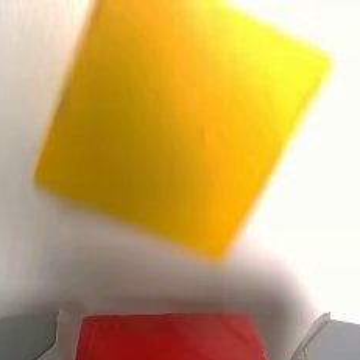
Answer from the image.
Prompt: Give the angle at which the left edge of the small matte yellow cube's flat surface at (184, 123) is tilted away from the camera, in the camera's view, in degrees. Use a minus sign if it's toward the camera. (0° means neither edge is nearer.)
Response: -7

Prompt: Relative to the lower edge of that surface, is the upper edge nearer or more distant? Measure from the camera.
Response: nearer

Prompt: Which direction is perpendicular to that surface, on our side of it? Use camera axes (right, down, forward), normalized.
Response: (0.11, 0.26, -0.96)

